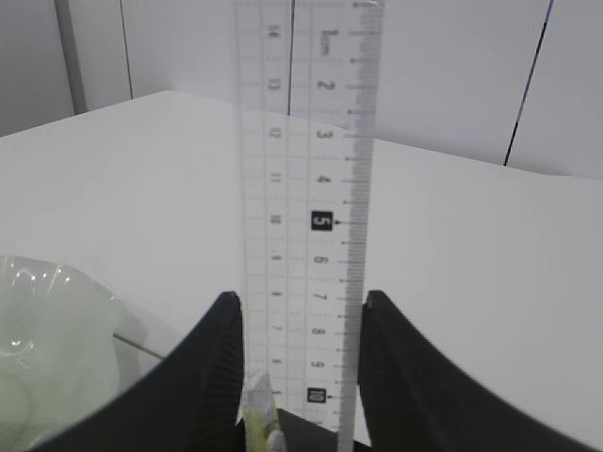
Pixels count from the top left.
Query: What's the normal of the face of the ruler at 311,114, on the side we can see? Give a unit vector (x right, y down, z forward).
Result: (-0.08, 0.33, -0.94)
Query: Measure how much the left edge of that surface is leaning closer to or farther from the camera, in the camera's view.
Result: 3° farther from the camera
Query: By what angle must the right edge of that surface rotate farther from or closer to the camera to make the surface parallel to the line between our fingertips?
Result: turn it 6° farther from the camera
